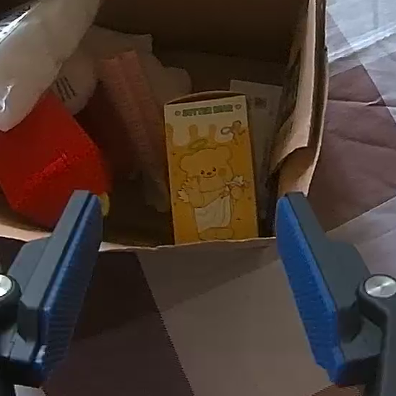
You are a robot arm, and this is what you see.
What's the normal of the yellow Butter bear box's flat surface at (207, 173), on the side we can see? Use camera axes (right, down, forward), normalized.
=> [-0.15, 0.08, -0.99]
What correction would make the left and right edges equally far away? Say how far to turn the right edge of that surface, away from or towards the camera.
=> Turn it 7 deg away from the camera.
